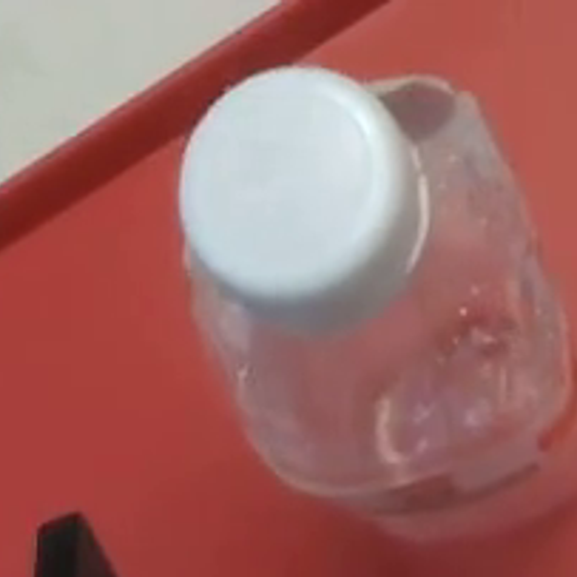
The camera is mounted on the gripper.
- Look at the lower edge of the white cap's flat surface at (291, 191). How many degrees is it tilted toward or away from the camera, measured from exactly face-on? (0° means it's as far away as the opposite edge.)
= toward by 14 deg
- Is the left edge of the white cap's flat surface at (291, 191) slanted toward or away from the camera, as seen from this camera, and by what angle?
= away by 13 deg
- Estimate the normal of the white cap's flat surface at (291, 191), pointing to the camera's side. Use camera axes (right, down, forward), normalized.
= [-0.21, -0.19, -0.96]
